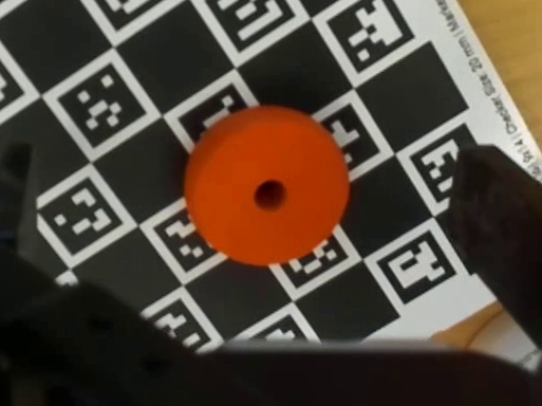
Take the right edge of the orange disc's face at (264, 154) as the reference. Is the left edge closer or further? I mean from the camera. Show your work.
Normal (right, down, forward): x=0.21, y=0.42, z=-0.88
Result: Closer
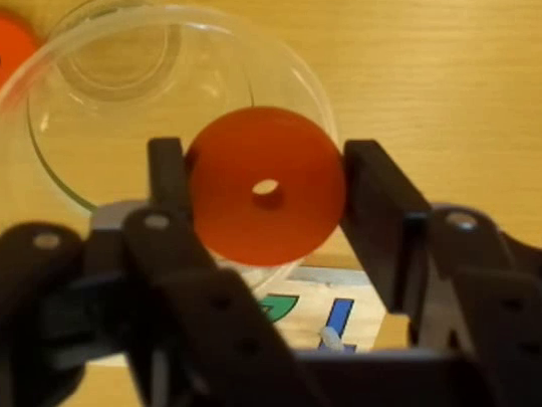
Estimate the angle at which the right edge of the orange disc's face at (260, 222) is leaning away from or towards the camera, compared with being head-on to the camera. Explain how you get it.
Normal (right, down, forward): x=0.14, y=0.29, z=-0.95
Result: Away from the camera by 7°
